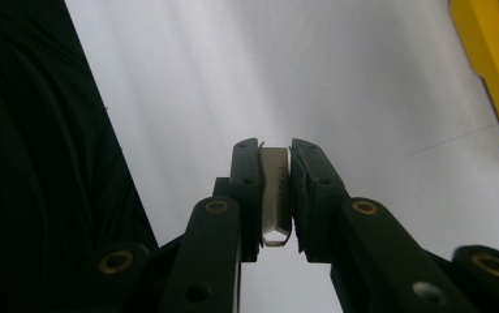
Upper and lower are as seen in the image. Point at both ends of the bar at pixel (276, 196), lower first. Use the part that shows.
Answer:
(275, 247) and (278, 147)
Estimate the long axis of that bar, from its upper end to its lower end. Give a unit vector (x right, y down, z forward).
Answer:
(-0.08, 0.82, -0.57)
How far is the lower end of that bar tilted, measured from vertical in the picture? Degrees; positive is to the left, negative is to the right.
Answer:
1
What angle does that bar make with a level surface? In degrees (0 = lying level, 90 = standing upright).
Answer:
38 deg.
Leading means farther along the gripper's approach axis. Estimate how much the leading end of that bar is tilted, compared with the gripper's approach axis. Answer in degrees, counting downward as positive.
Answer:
-37
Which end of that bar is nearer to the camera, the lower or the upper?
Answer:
The lower end.
